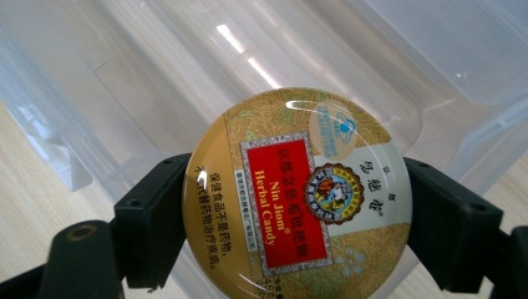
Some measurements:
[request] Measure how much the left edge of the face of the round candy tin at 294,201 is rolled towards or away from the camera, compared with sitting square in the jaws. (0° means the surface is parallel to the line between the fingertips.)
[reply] Away from the camera by 1°.
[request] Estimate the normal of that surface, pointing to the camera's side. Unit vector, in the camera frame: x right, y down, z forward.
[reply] (-0.01, -0.08, -1.00)
